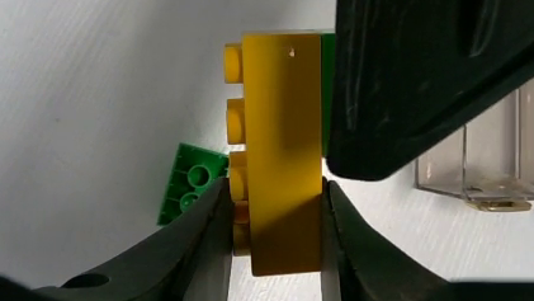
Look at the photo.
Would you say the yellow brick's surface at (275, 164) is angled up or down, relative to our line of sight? down
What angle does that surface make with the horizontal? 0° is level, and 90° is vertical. 19°
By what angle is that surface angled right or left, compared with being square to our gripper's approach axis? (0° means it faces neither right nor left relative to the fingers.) 4° right
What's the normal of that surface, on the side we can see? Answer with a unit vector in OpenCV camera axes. [-0.01, 0.29, -0.96]
